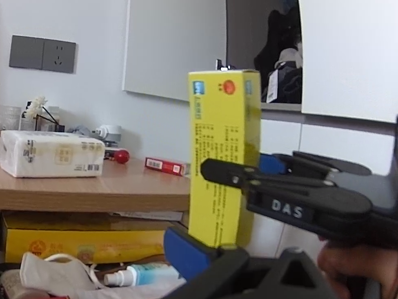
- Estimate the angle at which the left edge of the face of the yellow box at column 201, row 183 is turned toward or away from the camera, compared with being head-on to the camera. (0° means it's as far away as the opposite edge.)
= 33 degrees away.
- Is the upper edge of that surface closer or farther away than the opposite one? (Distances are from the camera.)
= Closer.
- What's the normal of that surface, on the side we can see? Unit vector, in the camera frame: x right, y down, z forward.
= x=-0.52, y=0.20, z=-0.83
